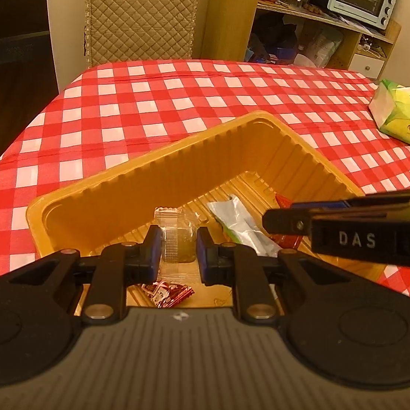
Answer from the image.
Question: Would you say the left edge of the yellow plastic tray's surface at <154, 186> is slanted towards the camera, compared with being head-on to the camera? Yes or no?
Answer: Yes

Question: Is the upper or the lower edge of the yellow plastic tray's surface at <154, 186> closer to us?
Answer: Upper

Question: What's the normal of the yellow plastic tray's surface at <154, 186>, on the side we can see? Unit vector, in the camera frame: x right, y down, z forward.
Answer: (0.63, 0.51, -0.59)

